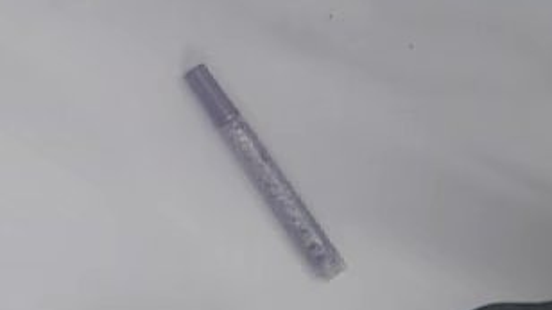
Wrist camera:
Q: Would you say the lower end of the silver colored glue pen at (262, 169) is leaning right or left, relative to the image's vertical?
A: right
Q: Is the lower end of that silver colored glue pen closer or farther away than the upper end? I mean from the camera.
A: farther away
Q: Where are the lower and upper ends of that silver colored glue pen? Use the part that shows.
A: (334, 276) and (193, 67)
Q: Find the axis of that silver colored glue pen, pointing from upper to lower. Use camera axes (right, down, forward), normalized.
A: (0.53, 0.83, 0.17)
